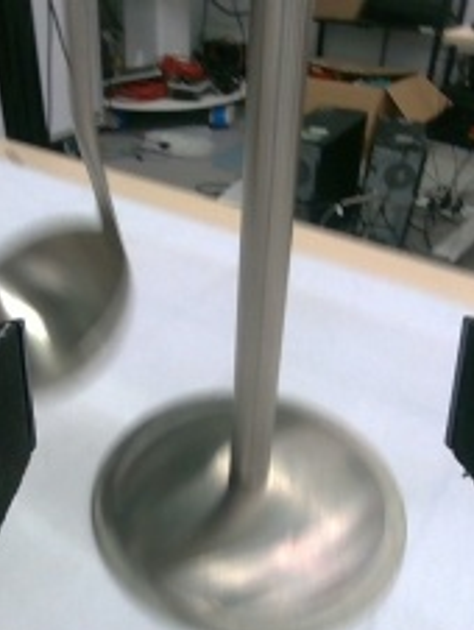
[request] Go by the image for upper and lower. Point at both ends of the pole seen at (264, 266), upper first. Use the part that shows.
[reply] (281, 1) and (247, 507)
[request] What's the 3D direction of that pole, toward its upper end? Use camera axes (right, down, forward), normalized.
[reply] (0.04, -0.86, -0.51)
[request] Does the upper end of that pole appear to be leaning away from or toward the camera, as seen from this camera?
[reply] toward
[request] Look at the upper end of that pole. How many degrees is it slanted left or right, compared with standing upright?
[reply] left by 1 degree
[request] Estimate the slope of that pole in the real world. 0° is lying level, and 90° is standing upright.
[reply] 87 degrees
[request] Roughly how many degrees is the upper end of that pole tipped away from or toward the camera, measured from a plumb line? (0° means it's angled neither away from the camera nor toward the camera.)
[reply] away by 2 degrees
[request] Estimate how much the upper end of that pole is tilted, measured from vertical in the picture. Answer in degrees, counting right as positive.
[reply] 4
